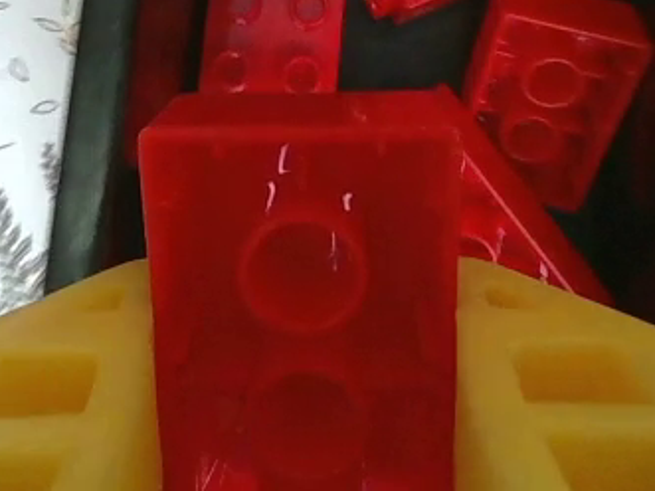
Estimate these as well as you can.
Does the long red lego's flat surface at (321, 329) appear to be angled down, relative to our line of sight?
Yes.
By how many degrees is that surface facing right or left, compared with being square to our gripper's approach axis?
Left by 2°.
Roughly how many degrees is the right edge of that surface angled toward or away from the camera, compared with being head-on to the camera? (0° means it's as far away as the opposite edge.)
Toward the camera by 1°.
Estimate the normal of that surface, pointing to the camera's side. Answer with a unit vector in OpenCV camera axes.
(0.00, 0.32, -0.95)
